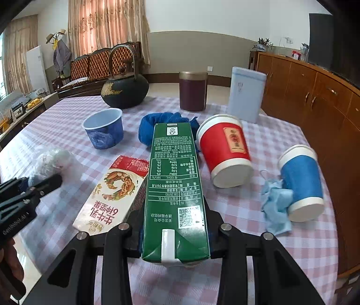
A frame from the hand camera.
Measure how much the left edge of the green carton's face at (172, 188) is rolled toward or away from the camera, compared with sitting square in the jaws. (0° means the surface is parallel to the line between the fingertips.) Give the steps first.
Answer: Normal (right, down, forward): x=-0.02, y=-0.71, z=-0.70
Line between the fingertips: x=1.00, y=0.00, z=0.04
Result: 3 deg away
